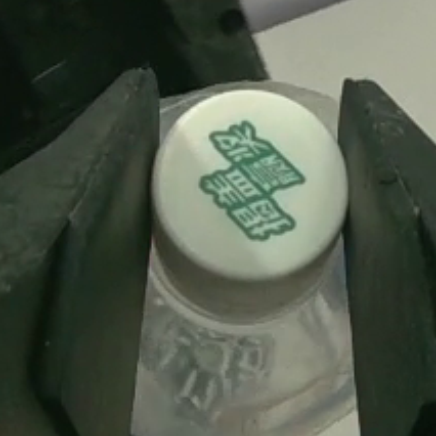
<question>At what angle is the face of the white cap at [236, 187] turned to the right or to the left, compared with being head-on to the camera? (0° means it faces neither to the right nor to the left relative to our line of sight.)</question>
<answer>3° left</answer>
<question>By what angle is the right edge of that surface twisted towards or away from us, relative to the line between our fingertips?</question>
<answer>2° towards</answer>
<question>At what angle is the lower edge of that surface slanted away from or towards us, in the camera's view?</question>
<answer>19° towards</answer>
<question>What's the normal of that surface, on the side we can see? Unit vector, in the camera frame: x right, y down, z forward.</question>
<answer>(-0.07, -0.30, -0.95)</answer>
